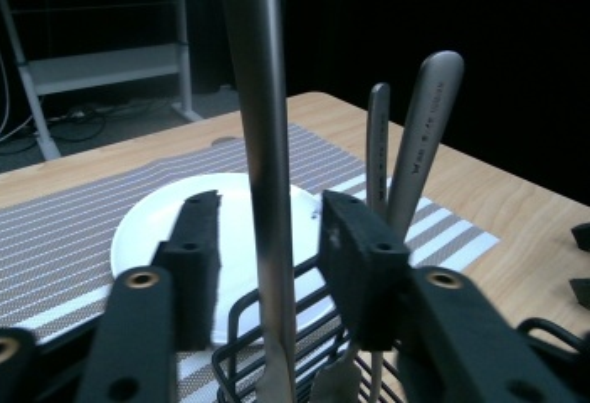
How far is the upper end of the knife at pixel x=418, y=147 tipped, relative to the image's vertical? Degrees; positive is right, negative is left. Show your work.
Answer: Ends: upper x=448, y=50; lower x=391, y=234
Result: 17
